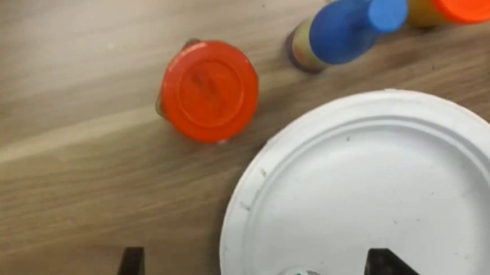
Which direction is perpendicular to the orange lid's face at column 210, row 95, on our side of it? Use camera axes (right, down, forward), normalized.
[0.16, 0.08, -0.98]
